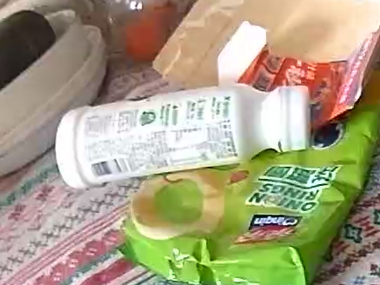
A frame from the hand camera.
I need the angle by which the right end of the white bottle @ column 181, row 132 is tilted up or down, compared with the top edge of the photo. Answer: up by 10 degrees
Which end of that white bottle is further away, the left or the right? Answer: left
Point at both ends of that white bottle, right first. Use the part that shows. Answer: column 311, row 114 and column 55, row 160
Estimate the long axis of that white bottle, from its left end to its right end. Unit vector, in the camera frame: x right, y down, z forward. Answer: [0.96, -0.12, -0.26]
